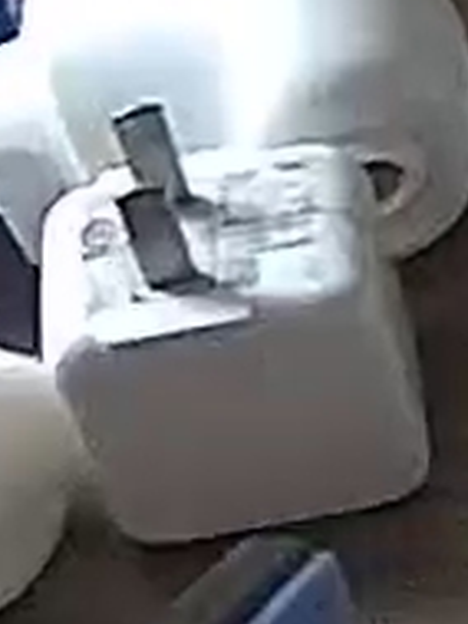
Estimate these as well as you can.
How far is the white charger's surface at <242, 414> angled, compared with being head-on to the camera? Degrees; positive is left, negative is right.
-2
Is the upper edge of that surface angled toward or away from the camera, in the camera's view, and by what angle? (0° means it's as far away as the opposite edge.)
48 degrees toward
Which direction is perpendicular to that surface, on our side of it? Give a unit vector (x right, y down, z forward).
[0.02, 0.71, -0.71]
